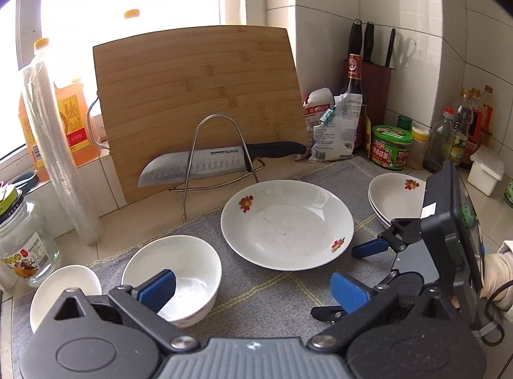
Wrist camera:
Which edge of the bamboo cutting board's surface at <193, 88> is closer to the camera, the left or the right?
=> The left edge
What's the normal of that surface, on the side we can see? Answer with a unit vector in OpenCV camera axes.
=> x=0.51, y=0.15, z=-0.84
